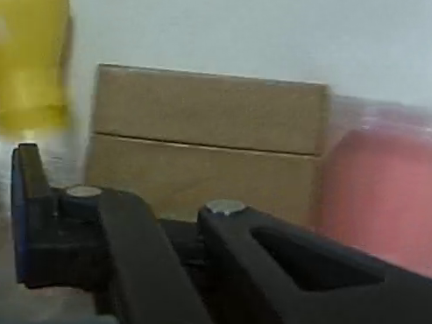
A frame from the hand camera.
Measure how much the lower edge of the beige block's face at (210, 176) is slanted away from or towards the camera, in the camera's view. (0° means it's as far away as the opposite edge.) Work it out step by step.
Normal (right, down, forward): x=0.06, y=-0.03, z=-1.00
Result: Towards the camera by 1°
